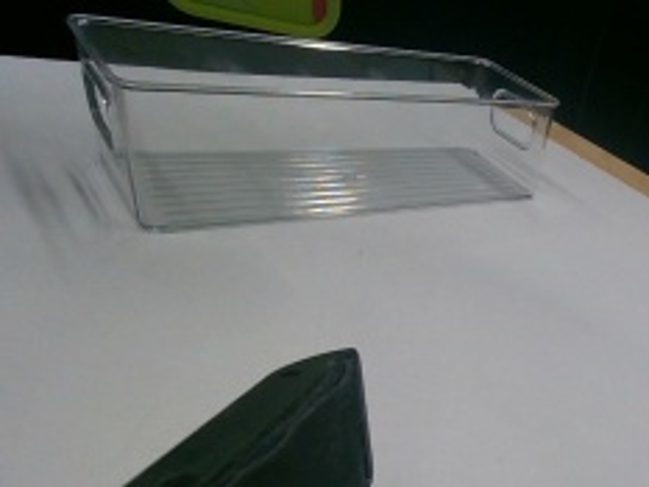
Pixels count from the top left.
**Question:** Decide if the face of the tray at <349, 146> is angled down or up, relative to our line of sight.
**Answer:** down

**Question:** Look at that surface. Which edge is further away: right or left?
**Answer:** right

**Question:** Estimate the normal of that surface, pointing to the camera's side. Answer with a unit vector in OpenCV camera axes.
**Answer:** x=0.36, y=0.67, z=-0.65

